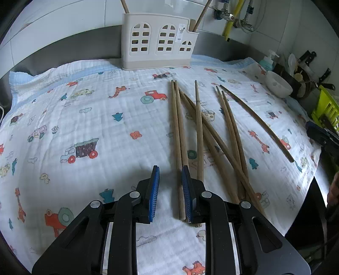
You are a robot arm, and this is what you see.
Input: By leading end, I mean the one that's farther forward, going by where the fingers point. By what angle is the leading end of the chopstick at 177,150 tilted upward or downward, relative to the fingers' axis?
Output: 38° upward.
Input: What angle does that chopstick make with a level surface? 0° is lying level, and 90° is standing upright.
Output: 1°.
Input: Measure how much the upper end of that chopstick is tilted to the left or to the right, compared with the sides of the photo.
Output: 4° to the left.
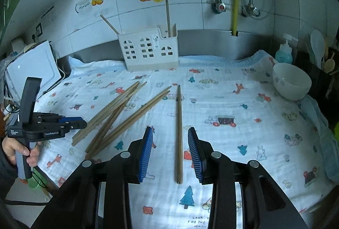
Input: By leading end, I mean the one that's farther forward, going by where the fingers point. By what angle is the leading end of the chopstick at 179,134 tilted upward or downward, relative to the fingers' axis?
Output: 22° upward.
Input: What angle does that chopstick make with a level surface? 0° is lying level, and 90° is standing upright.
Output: 0°.
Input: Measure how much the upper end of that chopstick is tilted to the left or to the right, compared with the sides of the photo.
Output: 0°.
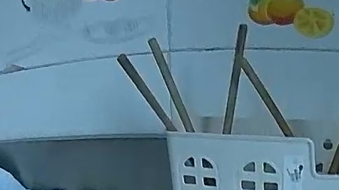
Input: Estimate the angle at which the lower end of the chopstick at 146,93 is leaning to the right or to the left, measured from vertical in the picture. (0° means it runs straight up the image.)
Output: 35° to the right.
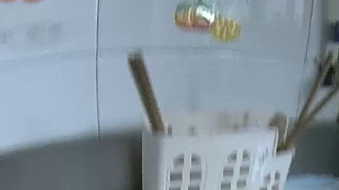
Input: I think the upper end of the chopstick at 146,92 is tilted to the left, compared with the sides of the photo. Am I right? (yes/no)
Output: Yes.
